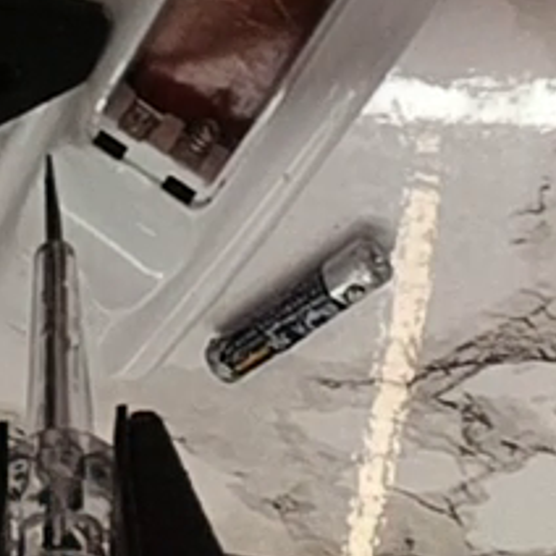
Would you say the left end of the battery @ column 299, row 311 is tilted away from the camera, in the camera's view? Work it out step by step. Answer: Ends: left column 210, row 367; right column 385, row 251
Axis, right to left (right, down, forward): (-0.71, 0.50, 0.50)
Result: yes
